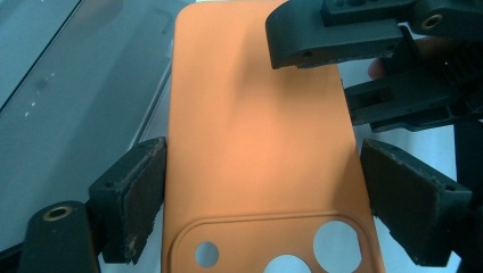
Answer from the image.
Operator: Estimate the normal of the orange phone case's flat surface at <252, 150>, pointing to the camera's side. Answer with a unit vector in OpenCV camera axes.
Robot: [0.02, -0.37, -0.93]
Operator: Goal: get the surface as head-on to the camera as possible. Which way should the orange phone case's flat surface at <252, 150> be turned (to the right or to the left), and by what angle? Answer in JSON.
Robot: {"turn": "left", "degrees": 3}
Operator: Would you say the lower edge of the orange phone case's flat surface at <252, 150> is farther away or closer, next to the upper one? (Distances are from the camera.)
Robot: closer
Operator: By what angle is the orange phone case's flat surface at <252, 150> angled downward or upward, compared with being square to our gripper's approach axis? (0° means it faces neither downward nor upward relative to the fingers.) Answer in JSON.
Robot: {"direction": "up", "degrees": 39}
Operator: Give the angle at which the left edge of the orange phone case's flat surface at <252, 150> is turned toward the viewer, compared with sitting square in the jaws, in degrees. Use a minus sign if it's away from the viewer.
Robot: 1
